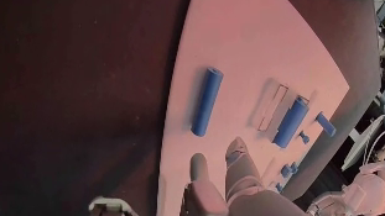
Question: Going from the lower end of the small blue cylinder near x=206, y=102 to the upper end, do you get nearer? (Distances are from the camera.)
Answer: Yes.

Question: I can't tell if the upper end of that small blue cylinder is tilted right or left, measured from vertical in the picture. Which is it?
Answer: Right.

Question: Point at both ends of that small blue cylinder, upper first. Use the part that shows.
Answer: x=216, y=69 and x=197, y=135

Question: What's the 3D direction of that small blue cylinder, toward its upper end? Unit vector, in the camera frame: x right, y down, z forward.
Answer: [0.26, -0.89, -0.39]

